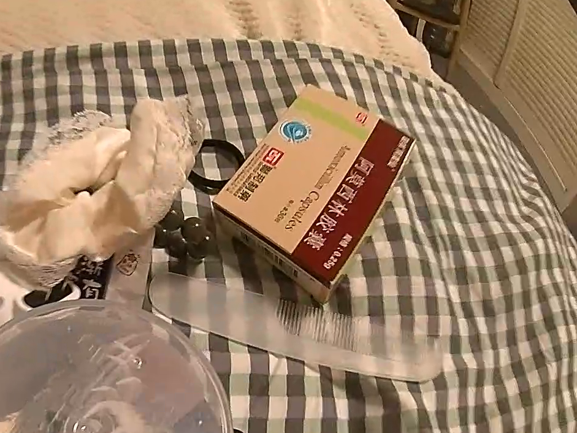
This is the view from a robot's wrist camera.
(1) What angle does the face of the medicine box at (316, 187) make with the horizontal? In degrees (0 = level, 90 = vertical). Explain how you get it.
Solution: Normal (right, down, forward): x=0.01, y=-0.48, z=-0.88
Up: x=0.21, y=-0.56, z=-0.80
Result: 13°
